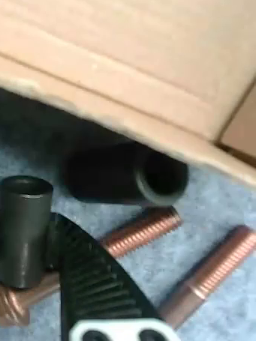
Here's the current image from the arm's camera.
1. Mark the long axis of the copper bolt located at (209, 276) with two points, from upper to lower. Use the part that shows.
(252, 230) and (166, 321)
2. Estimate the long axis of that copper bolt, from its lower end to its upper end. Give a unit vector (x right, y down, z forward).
[0.62, -0.78, -0.03]
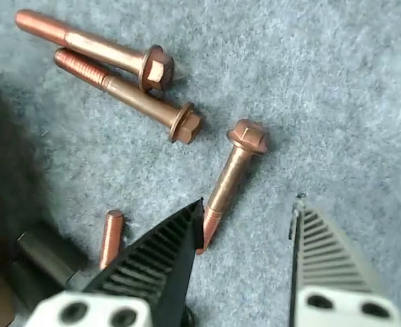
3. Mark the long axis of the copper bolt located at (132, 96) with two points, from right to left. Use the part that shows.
(197, 132) and (54, 53)
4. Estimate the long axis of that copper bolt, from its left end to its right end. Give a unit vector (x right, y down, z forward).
[0.86, 0.49, -0.14]
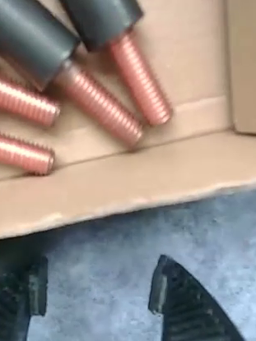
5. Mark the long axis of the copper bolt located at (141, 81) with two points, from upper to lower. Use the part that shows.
(118, 37) and (163, 123)
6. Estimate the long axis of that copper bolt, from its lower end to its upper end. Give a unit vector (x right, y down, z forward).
[-0.48, -0.81, -0.34]
